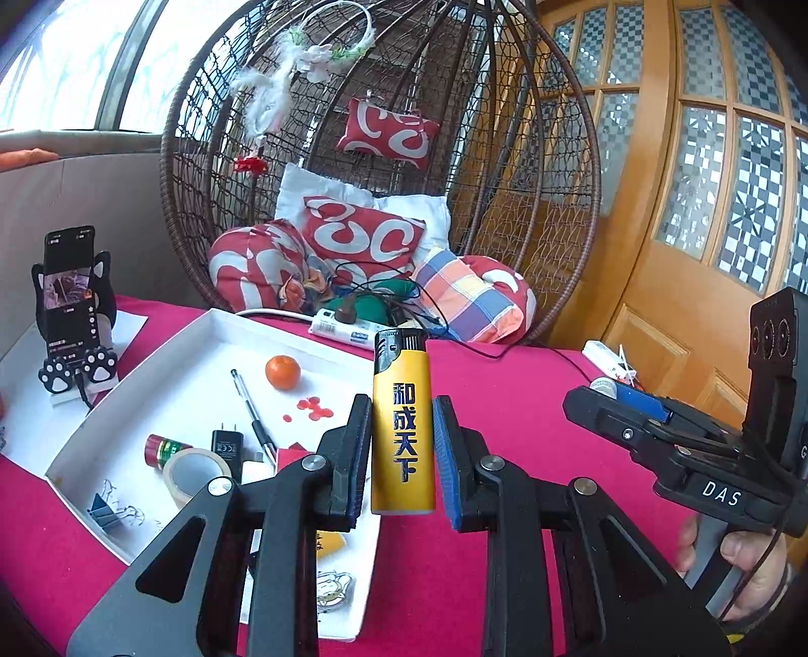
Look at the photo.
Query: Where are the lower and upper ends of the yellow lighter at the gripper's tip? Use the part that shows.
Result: (x=404, y=514) and (x=401, y=328)
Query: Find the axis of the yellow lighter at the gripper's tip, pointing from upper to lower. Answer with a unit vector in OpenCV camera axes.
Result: [0.02, 0.83, -0.55]
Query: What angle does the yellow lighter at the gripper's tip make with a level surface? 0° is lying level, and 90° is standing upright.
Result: 27°
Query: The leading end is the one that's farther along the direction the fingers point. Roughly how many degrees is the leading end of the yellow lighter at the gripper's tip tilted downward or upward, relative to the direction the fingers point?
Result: 42° up
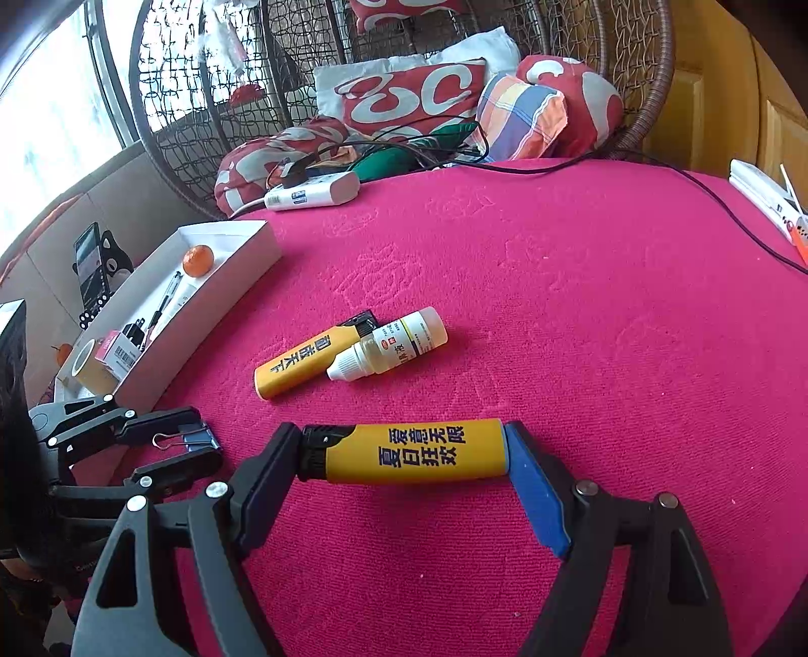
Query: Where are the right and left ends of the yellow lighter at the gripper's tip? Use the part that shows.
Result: (x=508, y=448) and (x=298, y=451)
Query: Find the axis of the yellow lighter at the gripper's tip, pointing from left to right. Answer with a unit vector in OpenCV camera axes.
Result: [1.00, -0.03, -0.02]
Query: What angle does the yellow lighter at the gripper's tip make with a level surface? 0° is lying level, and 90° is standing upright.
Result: 12°
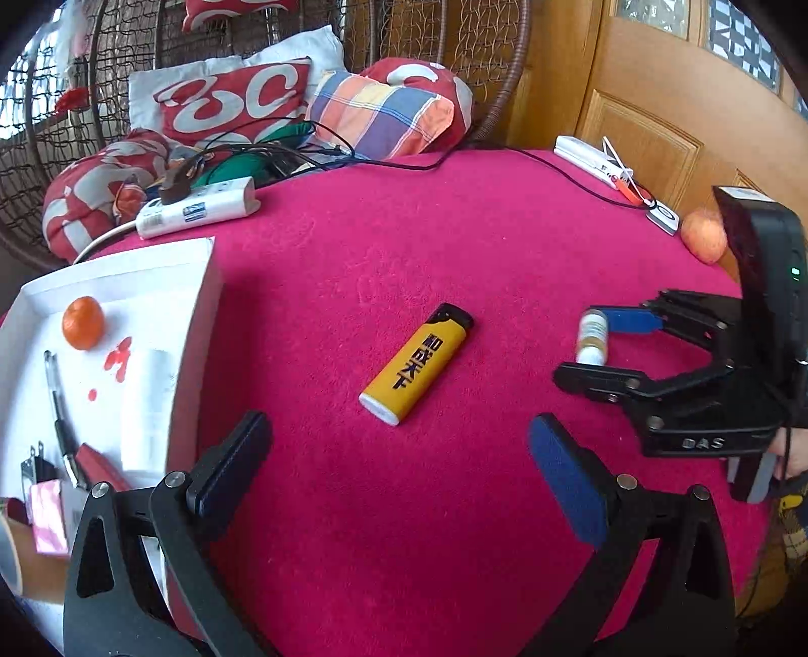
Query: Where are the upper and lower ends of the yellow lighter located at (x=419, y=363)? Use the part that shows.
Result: (x=463, y=309) and (x=374, y=417)
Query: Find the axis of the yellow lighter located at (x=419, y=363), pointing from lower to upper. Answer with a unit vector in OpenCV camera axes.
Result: [0.57, -0.60, 0.55]
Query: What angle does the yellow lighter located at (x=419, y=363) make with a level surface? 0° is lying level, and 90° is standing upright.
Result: 0°
